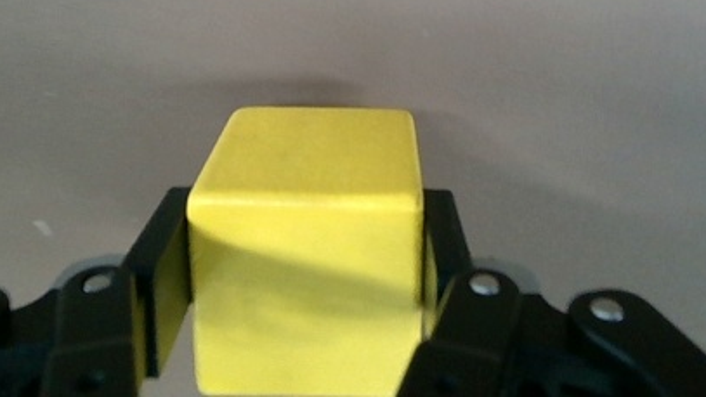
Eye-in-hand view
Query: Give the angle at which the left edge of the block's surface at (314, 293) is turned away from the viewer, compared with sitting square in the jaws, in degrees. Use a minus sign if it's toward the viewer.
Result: 1
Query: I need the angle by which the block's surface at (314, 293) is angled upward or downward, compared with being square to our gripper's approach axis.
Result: 3° down.
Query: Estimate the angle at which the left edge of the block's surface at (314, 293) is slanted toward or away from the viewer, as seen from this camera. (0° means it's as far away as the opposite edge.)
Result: 5° away.
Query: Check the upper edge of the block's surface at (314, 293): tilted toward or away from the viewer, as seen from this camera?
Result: Toward.
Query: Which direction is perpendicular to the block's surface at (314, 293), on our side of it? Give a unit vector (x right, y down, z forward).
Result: x=-0.02, y=0.46, z=-0.89
